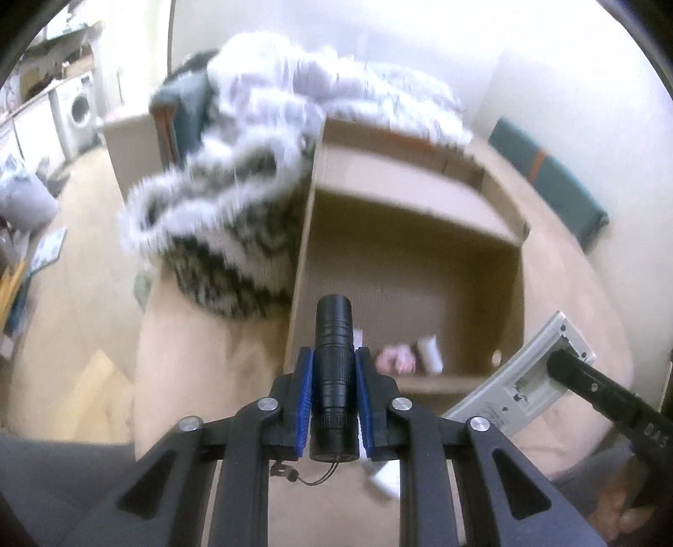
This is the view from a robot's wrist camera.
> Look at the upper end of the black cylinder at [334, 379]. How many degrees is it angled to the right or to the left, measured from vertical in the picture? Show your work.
Ends: upper [336, 294]; lower [332, 462]
Result: Right by 1 deg.
